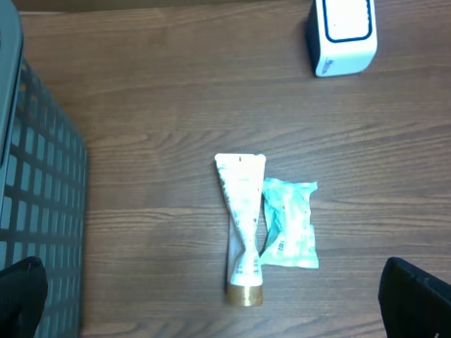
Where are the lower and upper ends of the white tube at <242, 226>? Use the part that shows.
<245, 305> and <240, 153>
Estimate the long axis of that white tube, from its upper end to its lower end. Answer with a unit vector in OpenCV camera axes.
[0.02, 0.95, -0.32]
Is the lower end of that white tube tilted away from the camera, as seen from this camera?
No
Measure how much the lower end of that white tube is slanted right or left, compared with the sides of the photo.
Right by 2 degrees
